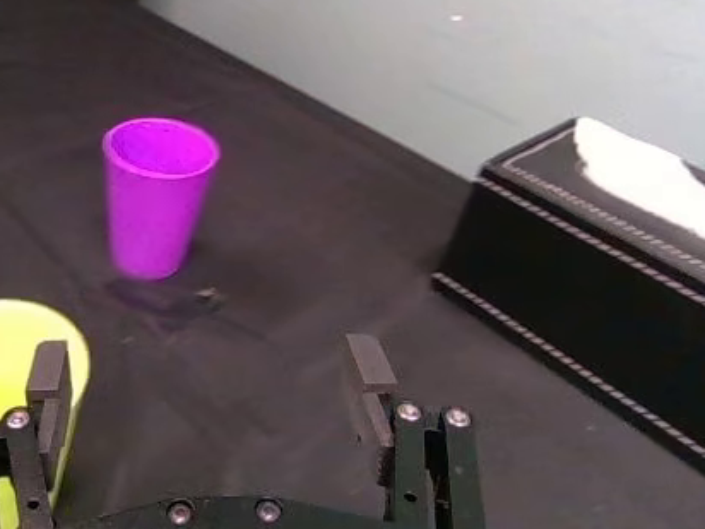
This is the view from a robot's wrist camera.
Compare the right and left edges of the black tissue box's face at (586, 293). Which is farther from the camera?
left
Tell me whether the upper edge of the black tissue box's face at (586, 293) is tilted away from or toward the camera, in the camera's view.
toward
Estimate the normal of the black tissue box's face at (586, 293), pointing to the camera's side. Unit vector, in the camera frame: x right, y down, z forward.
(-0.62, 0.36, -0.70)
